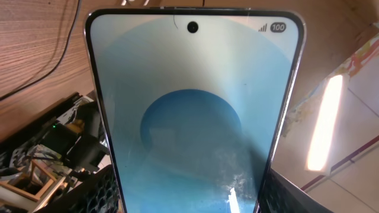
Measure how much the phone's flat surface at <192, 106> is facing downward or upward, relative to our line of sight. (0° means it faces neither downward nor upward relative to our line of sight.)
23° downward
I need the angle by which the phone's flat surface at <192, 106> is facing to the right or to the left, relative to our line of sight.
1° to the left
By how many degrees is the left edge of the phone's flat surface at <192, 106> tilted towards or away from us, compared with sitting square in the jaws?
1° away from us
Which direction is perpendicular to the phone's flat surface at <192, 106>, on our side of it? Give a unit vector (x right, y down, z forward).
x=-0.03, y=0.40, z=-0.92
